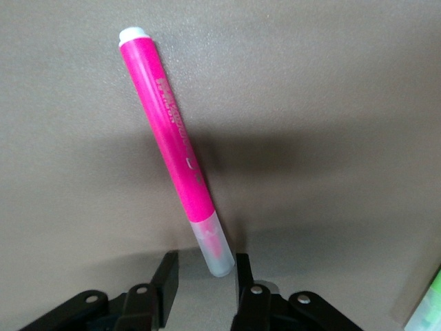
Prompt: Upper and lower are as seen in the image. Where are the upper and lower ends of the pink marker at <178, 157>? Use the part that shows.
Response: <131, 27> and <223, 275>

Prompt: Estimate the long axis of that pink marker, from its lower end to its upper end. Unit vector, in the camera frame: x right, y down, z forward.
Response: (-0.30, -0.91, -0.27)

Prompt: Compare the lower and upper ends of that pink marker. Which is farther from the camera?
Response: Lower

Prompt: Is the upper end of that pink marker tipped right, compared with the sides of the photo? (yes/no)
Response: No

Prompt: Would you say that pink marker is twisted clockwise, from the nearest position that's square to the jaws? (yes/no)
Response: No

